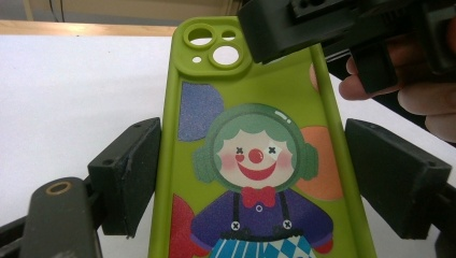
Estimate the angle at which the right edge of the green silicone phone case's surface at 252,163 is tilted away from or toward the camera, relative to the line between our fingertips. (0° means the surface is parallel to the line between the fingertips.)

0°

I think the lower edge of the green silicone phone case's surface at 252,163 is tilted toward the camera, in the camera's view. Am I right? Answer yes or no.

yes

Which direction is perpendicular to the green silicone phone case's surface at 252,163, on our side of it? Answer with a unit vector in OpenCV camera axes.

(0.00, -0.37, -0.93)

